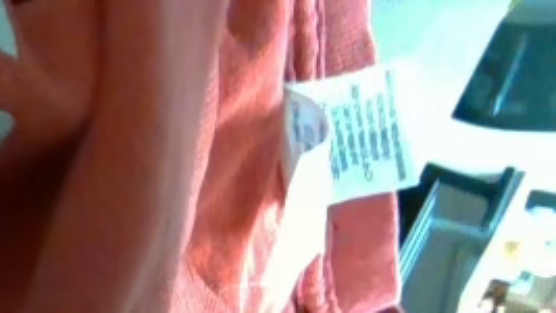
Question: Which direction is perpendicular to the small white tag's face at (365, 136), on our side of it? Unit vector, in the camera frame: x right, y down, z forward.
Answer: x=0.56, y=0.34, z=-0.76

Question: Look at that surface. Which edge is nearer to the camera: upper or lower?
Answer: upper

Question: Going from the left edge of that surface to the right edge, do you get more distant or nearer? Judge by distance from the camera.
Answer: more distant

